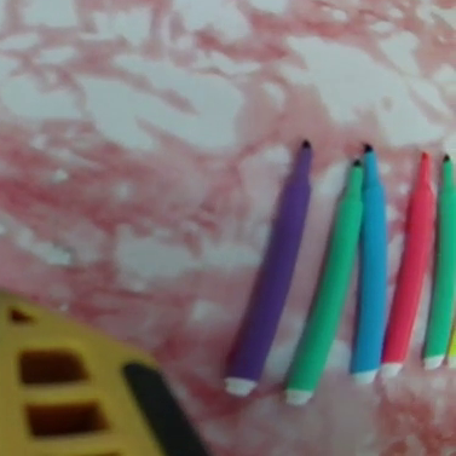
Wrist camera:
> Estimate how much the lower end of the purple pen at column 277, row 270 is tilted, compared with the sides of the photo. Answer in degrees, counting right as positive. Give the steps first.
Ends: lower column 232, row 394; upper column 305, row 140
Result: -16
